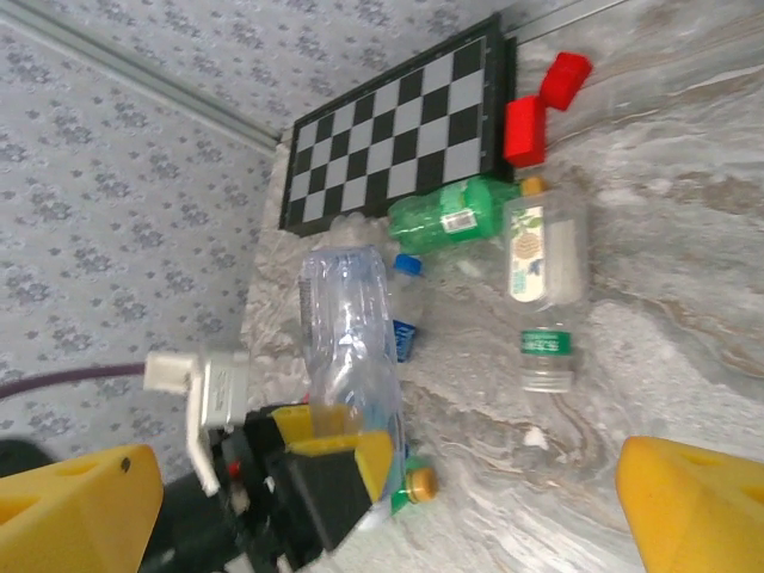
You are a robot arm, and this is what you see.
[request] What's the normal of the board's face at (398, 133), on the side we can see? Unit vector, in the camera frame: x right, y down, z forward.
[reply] (-0.68, -0.22, -0.70)
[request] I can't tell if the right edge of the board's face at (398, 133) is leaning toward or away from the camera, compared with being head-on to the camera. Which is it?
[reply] Toward the camera.
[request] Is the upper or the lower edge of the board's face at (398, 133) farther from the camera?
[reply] The upper edge.
